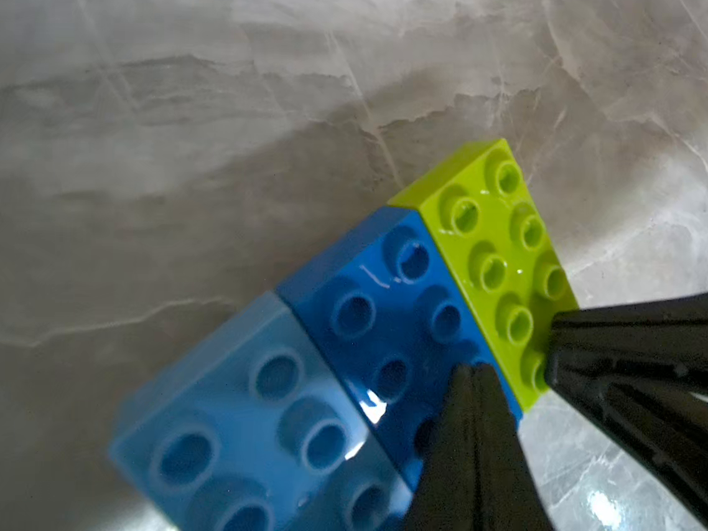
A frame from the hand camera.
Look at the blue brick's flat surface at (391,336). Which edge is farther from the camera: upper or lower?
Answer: The lower edge
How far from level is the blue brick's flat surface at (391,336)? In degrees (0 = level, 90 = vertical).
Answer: 4°
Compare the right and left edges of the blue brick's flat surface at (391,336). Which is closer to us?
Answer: The left edge
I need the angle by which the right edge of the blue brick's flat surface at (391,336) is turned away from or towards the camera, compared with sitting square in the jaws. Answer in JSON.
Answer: {"direction": "away", "degrees": 32}
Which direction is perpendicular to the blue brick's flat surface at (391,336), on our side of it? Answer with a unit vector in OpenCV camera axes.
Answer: x=0.29, y=0.12, z=-0.95
